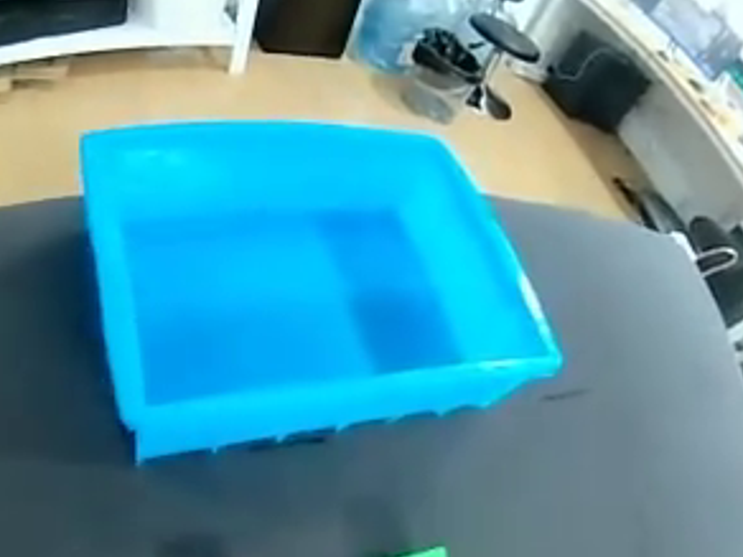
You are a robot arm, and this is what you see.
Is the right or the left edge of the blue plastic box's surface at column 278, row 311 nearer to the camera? the left edge
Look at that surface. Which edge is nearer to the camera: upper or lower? the lower edge
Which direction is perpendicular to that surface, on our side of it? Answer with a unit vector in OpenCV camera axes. x=0.41, y=-0.55, z=-0.73
